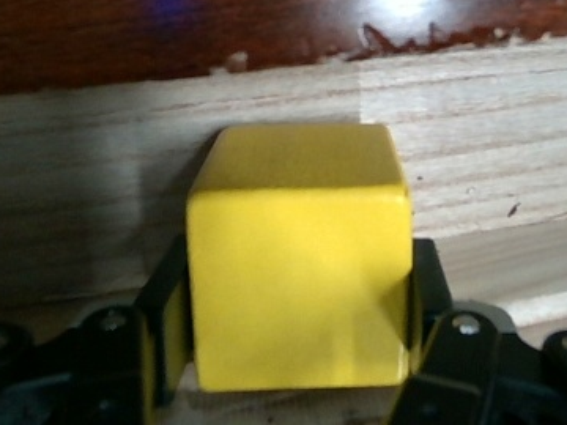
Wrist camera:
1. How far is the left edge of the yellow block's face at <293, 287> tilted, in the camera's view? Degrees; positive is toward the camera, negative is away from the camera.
-1
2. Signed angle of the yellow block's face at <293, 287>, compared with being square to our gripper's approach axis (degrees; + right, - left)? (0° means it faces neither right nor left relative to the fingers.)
3
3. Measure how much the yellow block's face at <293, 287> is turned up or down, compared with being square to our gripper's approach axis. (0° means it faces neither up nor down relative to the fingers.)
2° down.
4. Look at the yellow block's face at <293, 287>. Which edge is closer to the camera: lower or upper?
The upper edge.
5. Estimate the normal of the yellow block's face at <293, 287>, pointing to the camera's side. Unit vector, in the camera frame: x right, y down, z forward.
(-0.03, 0.39, -0.92)
